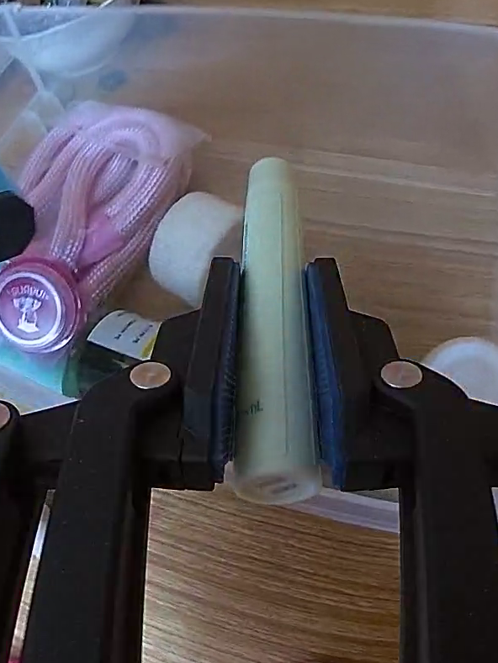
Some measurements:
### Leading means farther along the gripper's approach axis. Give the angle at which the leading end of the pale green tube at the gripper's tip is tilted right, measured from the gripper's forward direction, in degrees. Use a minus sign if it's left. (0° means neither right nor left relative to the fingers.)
0

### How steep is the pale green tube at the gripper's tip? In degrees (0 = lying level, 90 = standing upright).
16°.

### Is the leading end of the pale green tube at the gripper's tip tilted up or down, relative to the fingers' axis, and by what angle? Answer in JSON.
{"direction": "up", "degrees": 15}

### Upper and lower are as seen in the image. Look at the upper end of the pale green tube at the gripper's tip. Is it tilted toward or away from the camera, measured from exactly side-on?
Away.

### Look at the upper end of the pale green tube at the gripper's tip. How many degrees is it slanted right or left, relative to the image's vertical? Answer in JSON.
{"direction": "left", "degrees": 1}

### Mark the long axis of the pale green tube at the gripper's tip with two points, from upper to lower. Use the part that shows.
(269, 158) and (276, 504)

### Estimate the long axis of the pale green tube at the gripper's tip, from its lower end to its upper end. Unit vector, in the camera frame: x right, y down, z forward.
[0.02, -0.76, 0.65]

